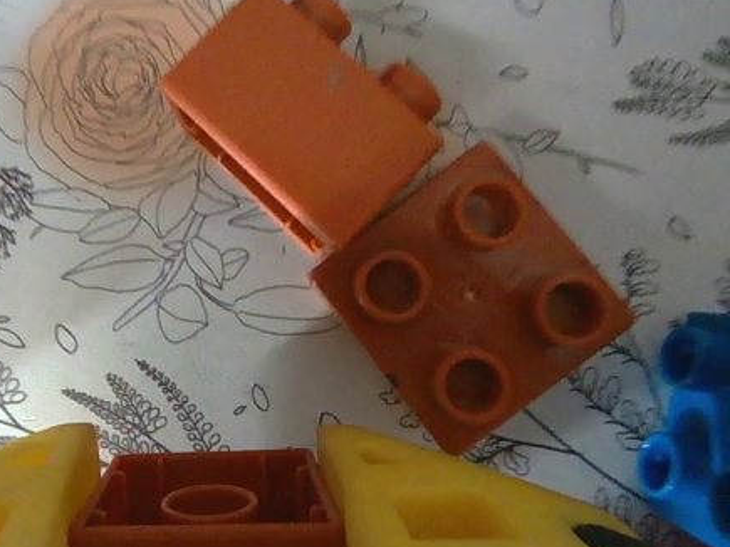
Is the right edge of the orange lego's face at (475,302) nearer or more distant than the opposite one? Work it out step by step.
Normal (right, down, forward): (0.12, -0.06, -0.99)
Result: more distant
